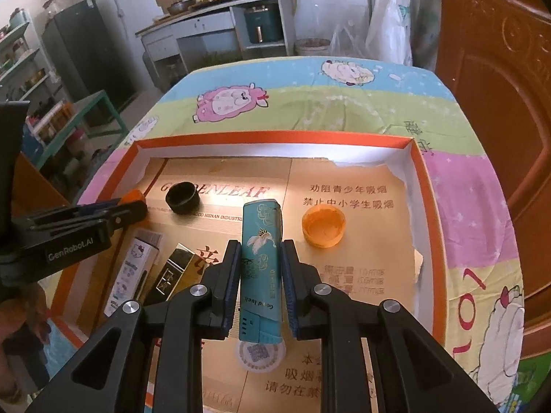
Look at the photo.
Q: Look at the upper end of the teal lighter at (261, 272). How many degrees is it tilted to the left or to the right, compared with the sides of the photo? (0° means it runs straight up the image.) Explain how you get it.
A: Ends: upper (262, 199); lower (259, 343)
Result: 1 degree to the right.
